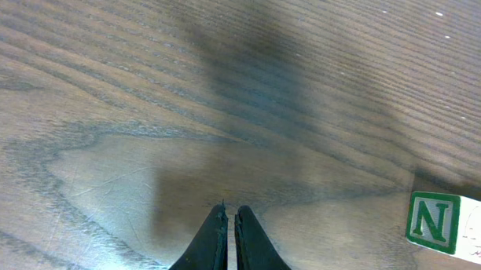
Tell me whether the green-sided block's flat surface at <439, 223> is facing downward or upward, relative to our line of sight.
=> Up
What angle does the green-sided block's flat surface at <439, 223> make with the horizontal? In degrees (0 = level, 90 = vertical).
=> 90°
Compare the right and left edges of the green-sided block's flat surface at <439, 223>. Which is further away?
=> Left
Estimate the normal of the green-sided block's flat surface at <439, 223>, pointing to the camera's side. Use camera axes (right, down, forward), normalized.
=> [-0.95, -0.28, -0.16]
